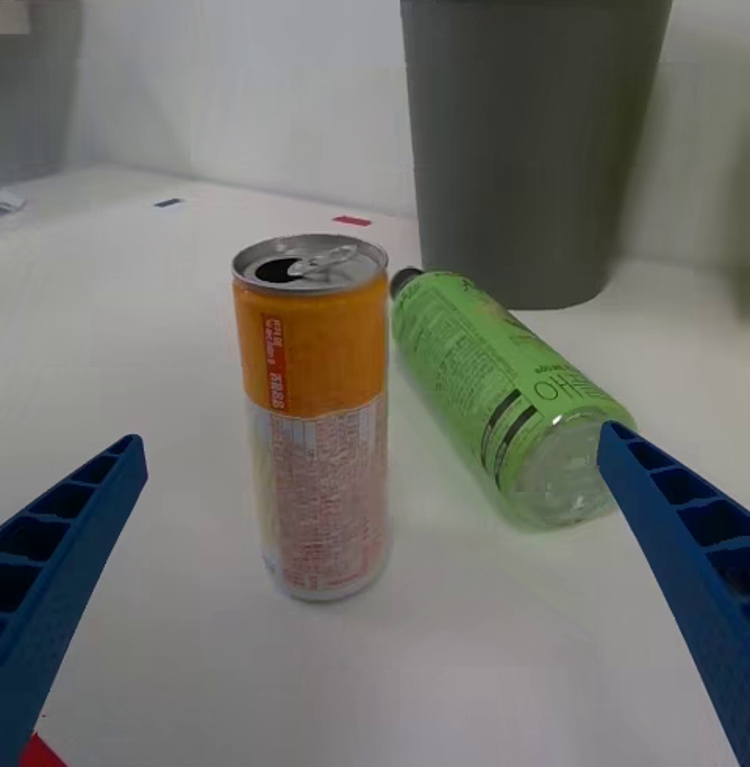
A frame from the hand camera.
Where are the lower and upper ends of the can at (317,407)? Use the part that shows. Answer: (325,600) and (310,234)
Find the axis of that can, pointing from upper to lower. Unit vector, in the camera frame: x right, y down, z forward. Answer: x=0.00, y=0.85, z=0.53
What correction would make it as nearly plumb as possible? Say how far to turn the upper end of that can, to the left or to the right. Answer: Turn it left by 1 degree
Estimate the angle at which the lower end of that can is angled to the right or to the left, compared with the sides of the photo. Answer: Right by 2 degrees
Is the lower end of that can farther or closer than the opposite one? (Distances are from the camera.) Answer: Farther
